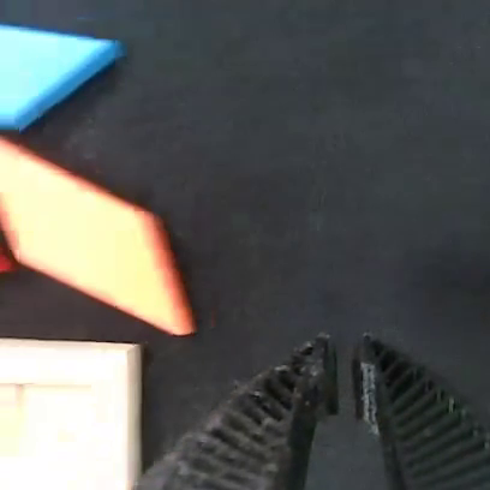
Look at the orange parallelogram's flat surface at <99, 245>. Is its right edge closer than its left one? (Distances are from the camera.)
Yes
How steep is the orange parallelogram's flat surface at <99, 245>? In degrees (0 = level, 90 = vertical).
3°
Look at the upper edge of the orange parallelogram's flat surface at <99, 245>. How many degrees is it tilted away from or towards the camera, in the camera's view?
Towards by 3°
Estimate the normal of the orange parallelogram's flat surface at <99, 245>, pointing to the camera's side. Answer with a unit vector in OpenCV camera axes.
[-0.23, 0.05, -0.97]
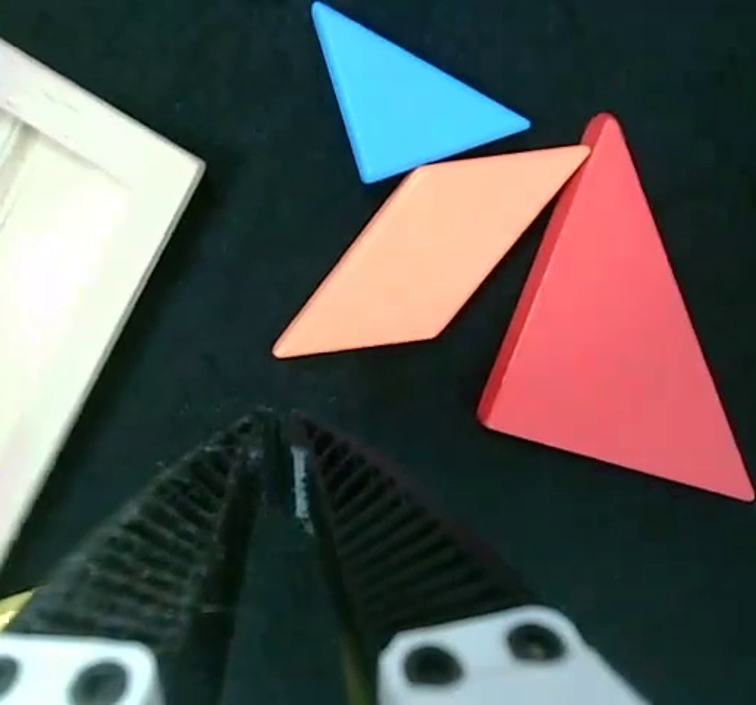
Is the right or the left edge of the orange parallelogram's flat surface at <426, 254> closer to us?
Left
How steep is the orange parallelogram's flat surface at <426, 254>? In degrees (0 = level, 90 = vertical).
1°
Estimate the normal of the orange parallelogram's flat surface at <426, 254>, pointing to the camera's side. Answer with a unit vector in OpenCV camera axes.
[0.11, 0.25, -0.96]
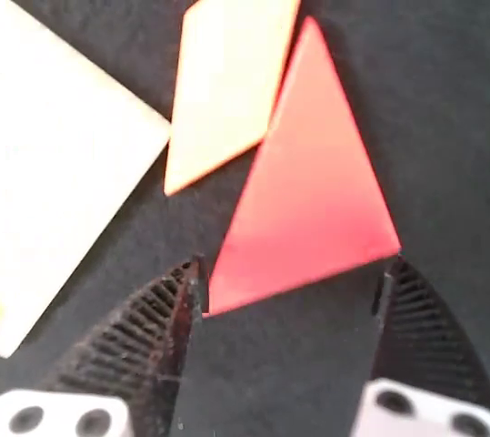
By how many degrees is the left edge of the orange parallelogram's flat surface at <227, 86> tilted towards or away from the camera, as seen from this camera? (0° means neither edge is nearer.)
Away by 4°
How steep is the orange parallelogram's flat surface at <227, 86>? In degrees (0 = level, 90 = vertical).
1°
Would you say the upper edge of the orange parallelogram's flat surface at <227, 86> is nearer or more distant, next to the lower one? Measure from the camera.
Nearer
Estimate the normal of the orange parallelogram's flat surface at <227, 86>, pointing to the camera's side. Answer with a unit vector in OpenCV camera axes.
[-0.04, 0.49, -0.87]
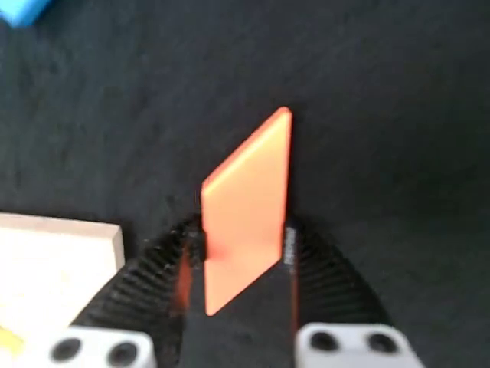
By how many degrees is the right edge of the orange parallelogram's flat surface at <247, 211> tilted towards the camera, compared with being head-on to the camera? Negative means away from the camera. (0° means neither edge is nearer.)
-4
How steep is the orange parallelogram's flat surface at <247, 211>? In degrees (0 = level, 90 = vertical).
6°
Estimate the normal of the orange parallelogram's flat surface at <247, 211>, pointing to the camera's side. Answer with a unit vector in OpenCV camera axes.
[0.05, 0.52, -0.85]
